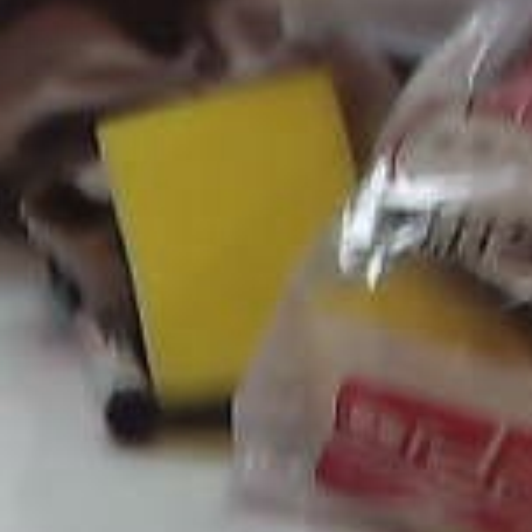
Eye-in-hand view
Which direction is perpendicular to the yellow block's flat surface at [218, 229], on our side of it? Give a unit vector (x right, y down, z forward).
x=-0.05, y=-0.21, z=-0.98
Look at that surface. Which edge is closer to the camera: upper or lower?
The lower edge
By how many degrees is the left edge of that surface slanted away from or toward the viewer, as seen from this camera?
5° away from the viewer
